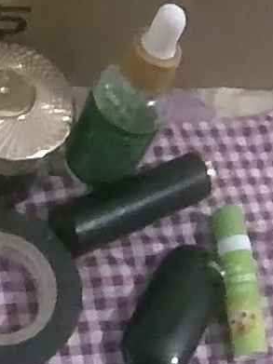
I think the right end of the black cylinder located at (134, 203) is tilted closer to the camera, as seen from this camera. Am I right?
Nope
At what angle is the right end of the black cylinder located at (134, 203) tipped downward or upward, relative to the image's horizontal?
Upward by 24°
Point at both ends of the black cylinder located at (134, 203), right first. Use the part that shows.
(213, 168) and (54, 238)
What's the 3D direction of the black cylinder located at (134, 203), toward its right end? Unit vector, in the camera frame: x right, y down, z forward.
[0.78, -0.32, 0.54]
